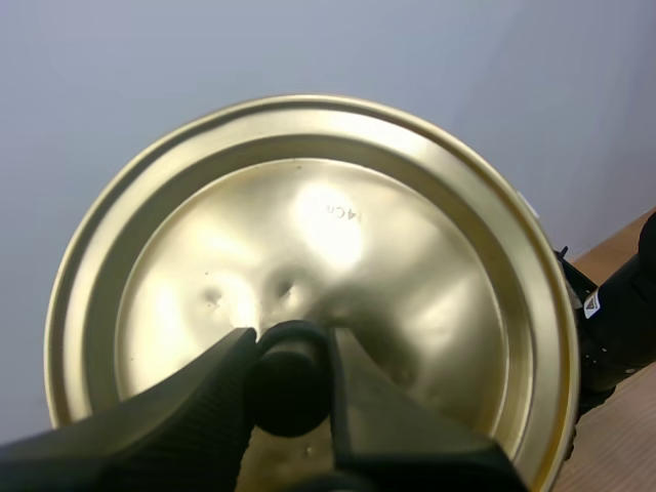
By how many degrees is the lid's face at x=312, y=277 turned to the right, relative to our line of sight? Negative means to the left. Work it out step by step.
Normal (right, down, forward): [-0.09, -0.03, -1.00]
Result: -7

